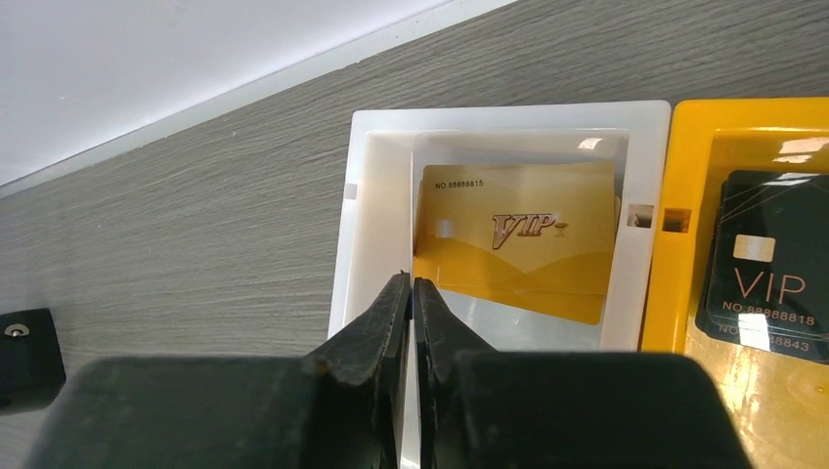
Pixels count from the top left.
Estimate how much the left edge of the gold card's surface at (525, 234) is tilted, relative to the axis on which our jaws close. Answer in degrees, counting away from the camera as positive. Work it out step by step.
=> Normal (right, down, forward): x=-0.51, y=-0.01, z=-0.86
Line between the fingertips: x=1.00, y=0.01, z=0.00
Result: 30
